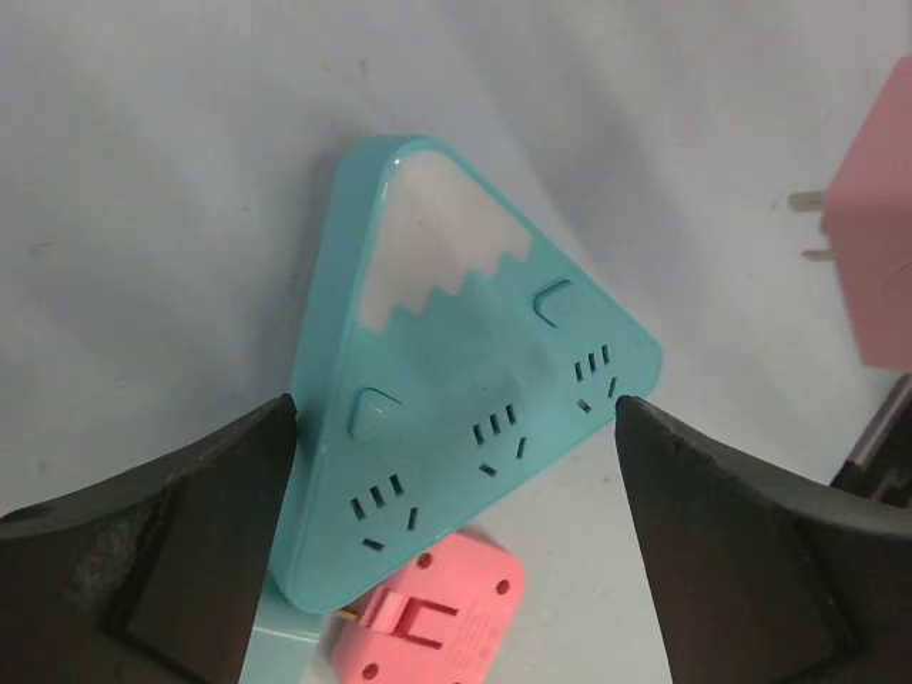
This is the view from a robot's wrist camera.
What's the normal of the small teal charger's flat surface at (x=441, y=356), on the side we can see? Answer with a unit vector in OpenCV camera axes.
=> x=0.48, y=0.27, z=-0.83
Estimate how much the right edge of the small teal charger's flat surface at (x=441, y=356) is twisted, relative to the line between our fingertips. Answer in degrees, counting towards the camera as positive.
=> -29
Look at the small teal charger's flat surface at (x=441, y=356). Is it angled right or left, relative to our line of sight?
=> right
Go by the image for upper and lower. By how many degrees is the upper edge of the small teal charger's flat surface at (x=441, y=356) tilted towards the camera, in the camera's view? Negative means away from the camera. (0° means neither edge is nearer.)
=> 19
